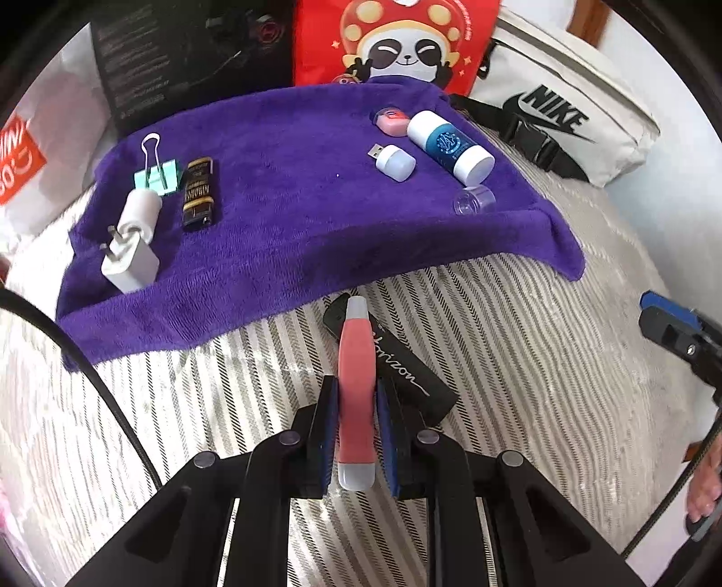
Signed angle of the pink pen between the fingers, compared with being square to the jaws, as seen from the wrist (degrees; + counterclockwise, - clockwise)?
-1
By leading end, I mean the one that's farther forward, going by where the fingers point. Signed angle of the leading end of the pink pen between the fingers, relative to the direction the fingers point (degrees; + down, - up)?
-60
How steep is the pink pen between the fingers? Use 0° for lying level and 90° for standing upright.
8°
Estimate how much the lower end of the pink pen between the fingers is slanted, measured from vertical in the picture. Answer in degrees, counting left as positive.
1
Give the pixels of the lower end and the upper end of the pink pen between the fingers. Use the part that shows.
[354, 491] and [359, 295]
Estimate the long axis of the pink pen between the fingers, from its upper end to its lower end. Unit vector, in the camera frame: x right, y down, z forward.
x=-0.02, y=0.95, z=-0.31
